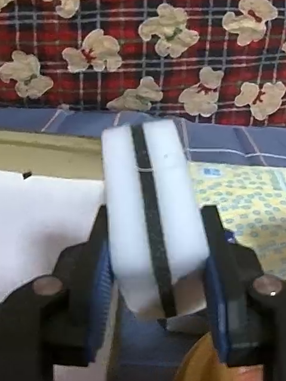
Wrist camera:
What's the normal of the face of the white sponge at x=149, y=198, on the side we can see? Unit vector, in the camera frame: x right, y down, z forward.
(-0.09, -0.59, -0.80)
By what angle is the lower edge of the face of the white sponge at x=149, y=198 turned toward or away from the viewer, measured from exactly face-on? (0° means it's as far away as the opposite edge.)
35° toward
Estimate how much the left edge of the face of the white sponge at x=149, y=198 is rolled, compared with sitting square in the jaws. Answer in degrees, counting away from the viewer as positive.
5
